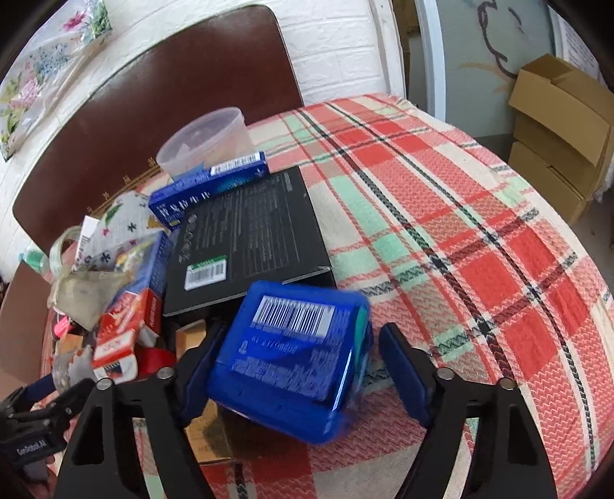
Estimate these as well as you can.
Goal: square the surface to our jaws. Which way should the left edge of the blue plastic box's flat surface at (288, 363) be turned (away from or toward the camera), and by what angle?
turn it toward the camera by 15 deg

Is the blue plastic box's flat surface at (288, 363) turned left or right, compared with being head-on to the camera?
left

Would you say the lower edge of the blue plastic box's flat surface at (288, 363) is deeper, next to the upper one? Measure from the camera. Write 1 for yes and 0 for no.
0

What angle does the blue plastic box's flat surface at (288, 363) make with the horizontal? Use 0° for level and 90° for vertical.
0 deg

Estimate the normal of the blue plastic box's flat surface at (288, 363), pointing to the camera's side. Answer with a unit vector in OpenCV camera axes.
(-0.25, -0.61, -0.75)

